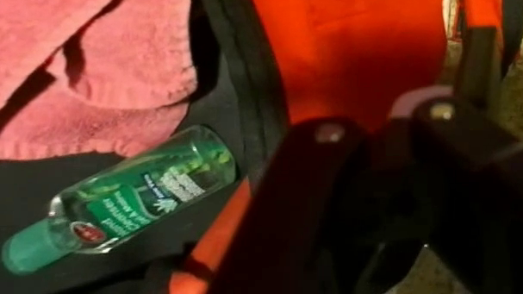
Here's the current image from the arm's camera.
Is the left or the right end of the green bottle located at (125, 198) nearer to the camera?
Right.
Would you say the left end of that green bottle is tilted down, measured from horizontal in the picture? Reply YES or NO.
YES
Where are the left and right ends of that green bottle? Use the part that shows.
(3, 264) and (225, 143)
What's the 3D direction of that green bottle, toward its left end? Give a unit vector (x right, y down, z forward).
(-0.78, 0.43, 0.46)
